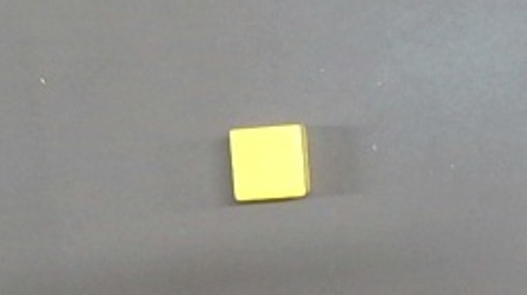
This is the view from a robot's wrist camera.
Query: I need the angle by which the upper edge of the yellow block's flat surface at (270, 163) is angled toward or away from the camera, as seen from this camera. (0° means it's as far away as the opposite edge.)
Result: 0 degrees.
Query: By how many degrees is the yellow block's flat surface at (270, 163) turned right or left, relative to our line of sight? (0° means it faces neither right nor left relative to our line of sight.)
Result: Left by 6 degrees.
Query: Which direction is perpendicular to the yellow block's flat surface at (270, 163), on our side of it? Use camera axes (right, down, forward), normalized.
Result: (-0.12, -0.01, -0.99)
